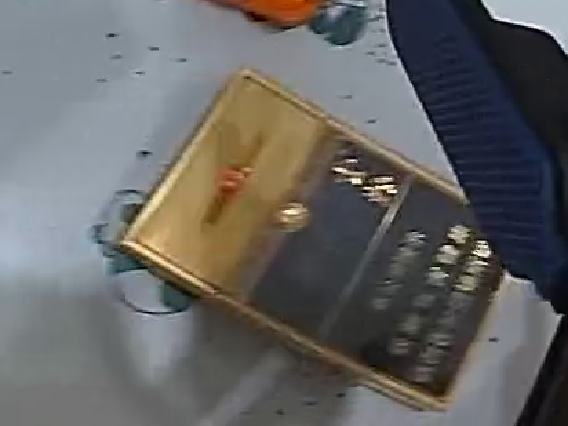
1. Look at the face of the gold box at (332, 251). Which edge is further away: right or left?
the right edge
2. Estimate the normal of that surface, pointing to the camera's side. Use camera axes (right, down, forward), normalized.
x=0.30, y=-0.14, z=-0.94
